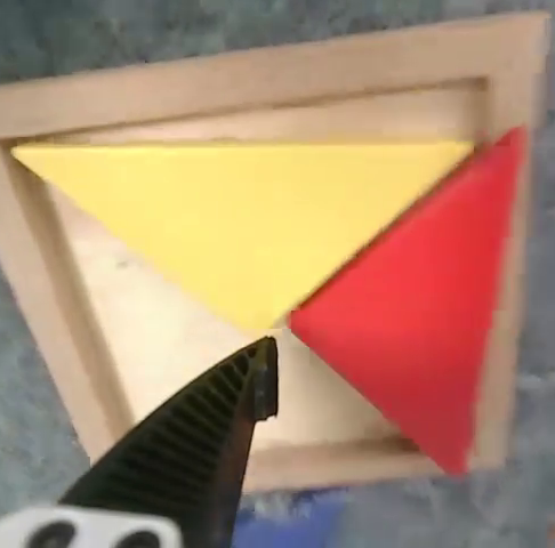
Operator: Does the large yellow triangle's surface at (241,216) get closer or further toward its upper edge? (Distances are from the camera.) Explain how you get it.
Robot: Normal (right, down, forward): (-0.03, 0.45, -0.89)
Result: closer
